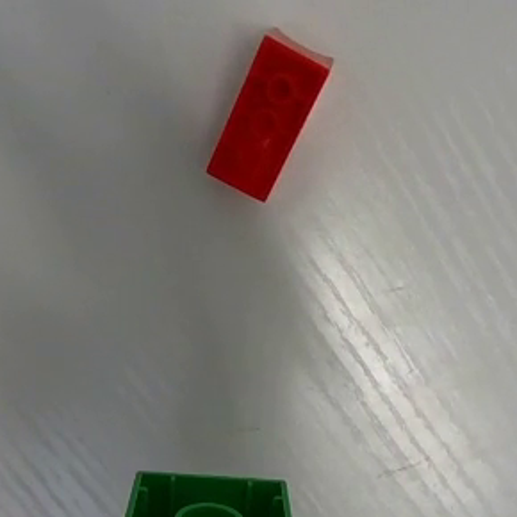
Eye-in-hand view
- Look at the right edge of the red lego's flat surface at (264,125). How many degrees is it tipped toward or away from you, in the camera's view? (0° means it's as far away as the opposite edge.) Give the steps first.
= Normal (right, down, forward): (-0.12, 0.28, -0.95)
Result: toward by 6°
